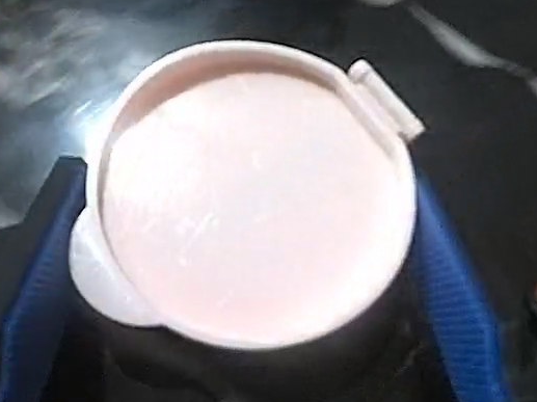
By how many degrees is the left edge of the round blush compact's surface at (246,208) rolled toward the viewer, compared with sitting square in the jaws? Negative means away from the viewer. 2
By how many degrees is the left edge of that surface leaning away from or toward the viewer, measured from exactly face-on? 2 degrees toward
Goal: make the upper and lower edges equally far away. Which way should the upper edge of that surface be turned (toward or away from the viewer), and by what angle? Turn it 17 degrees toward the viewer
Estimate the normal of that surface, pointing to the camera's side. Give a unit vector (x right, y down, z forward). (0.07, -0.31, -0.95)
